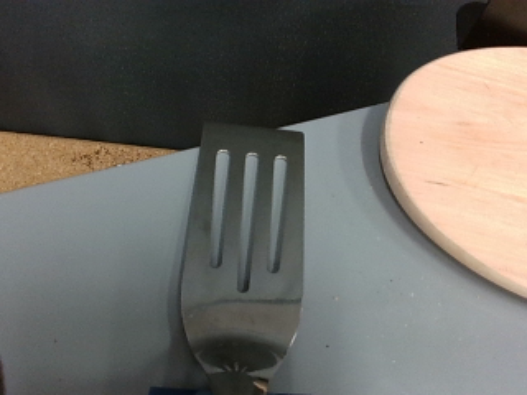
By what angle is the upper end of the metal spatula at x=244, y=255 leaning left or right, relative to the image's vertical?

Right by 1 deg

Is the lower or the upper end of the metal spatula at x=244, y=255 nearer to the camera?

The lower end

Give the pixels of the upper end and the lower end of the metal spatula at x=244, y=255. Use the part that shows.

x=247, y=126 and x=240, y=394

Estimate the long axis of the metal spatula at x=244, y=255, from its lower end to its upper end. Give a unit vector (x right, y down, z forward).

(0.00, -0.88, 0.48)

